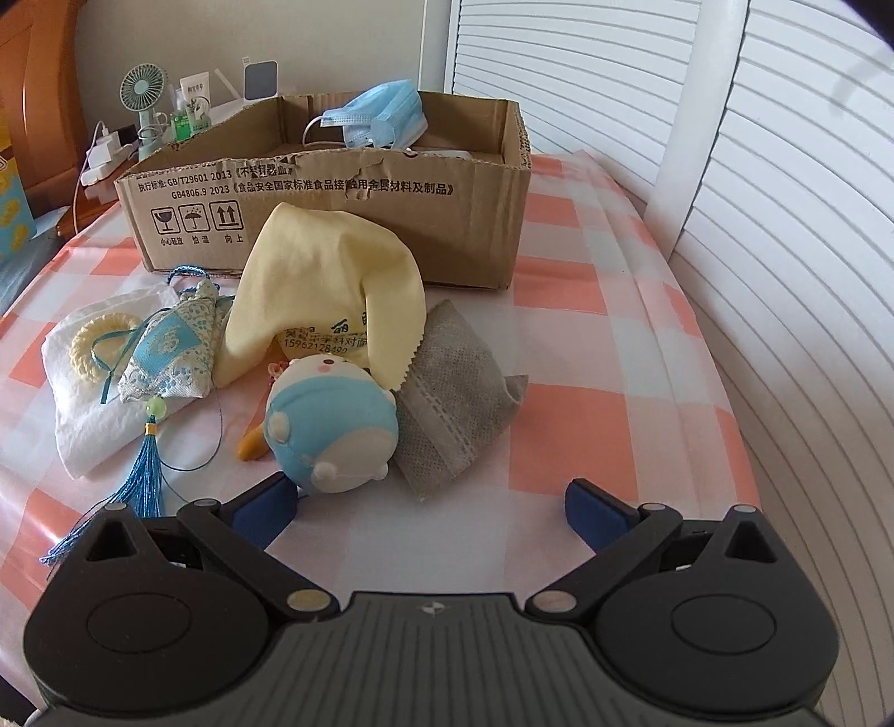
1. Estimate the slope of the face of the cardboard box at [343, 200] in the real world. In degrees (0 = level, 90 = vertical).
89°
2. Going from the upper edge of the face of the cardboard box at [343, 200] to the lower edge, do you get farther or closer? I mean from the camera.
Farther
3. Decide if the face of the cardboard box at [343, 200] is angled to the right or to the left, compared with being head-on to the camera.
To the left
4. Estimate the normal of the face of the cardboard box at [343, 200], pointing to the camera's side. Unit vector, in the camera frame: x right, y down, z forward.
[-0.09, 0.72, -0.69]
